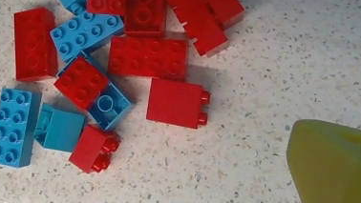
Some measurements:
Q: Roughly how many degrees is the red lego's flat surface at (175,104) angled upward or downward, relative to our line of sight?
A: upward by 2 deg
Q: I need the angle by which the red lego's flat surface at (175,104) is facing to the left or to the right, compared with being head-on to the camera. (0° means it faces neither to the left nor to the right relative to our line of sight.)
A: to the left by 8 deg
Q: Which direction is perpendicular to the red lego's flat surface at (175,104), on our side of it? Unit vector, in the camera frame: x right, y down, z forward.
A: [-0.12, -0.04, -0.99]
